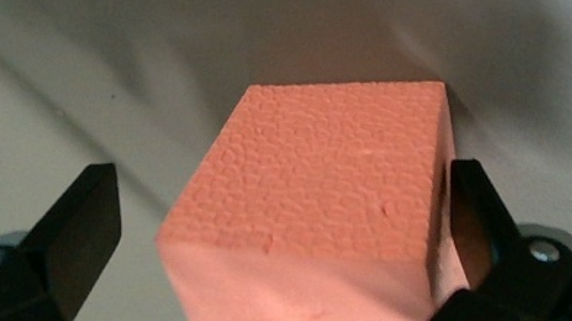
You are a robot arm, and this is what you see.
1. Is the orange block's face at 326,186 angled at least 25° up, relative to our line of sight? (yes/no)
Yes.
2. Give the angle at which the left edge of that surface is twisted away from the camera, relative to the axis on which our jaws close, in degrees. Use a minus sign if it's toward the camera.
9
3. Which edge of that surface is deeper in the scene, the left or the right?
The left edge.
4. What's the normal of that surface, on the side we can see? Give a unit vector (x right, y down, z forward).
(-0.19, -0.74, -0.64)
